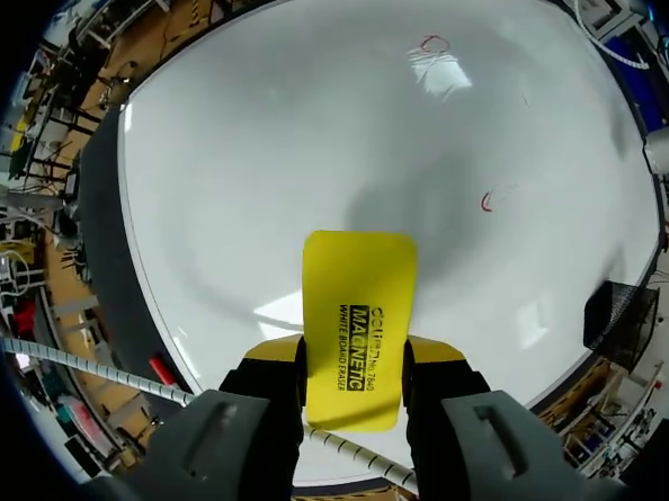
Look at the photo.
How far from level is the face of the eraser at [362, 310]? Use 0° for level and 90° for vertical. 6 deg.
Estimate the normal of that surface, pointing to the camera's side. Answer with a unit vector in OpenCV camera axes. x=-0.08, y=-0.03, z=-1.00
